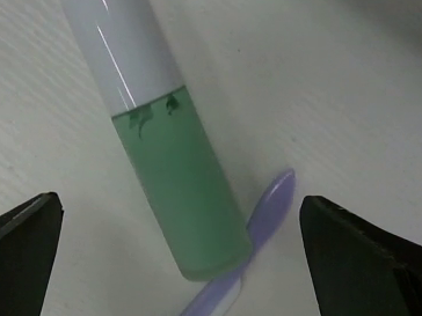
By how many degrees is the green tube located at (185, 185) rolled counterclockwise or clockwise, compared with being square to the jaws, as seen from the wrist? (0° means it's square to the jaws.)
27 degrees counterclockwise
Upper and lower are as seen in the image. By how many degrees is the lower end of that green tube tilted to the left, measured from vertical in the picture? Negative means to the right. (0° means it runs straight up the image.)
-23
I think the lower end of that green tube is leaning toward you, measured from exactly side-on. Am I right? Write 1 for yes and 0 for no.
0
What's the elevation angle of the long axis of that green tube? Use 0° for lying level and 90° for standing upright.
0 degrees
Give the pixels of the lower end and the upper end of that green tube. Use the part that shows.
(223, 273) and (149, 101)
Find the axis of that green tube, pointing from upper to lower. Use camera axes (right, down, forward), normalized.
x=0.37, y=0.90, z=0.23
